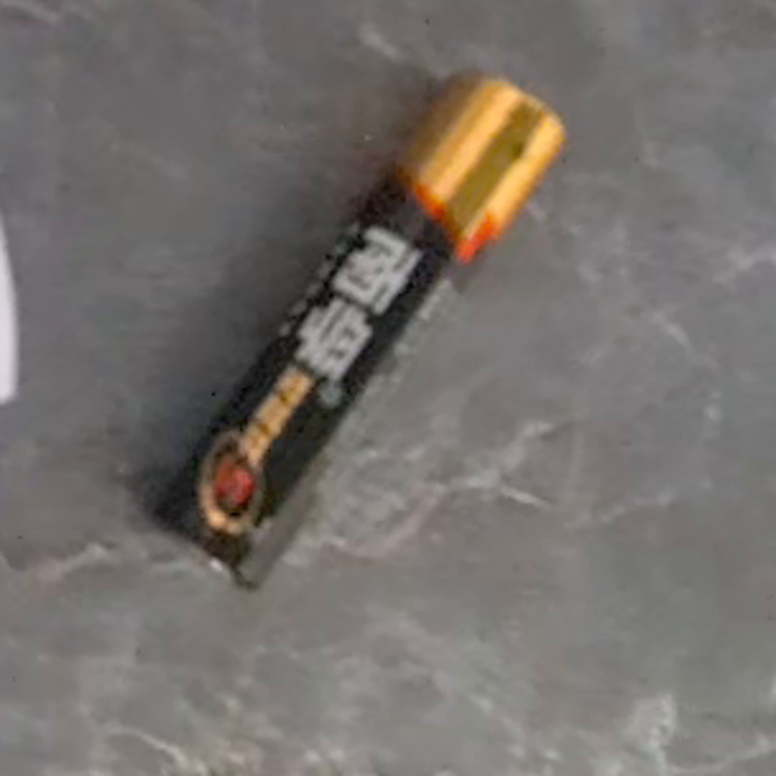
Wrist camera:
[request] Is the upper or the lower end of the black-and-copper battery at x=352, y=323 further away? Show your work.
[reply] Ends: lower x=191, y=542; upper x=524, y=91
Axis, upper to lower (right, down, forward): [-0.57, 0.78, -0.25]
Result: upper
